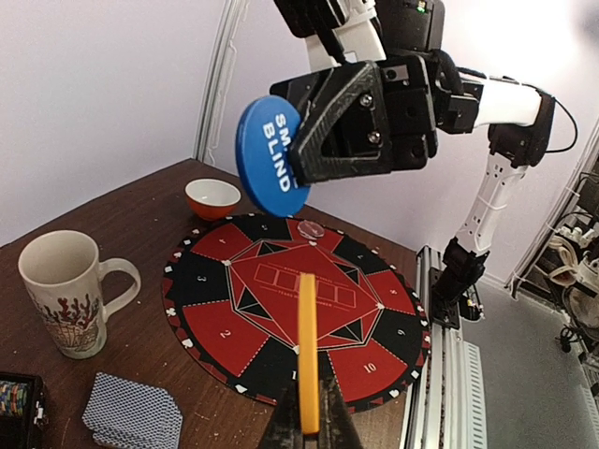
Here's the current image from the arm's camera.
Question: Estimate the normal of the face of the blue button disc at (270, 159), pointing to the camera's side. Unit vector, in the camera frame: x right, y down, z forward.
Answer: x=0.81, y=0.01, z=-0.59

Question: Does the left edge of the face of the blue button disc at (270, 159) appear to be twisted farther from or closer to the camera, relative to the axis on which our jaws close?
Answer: closer

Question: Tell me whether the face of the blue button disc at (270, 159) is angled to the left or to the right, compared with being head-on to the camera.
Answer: right

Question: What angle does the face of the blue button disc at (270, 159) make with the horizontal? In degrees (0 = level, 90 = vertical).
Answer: 60°

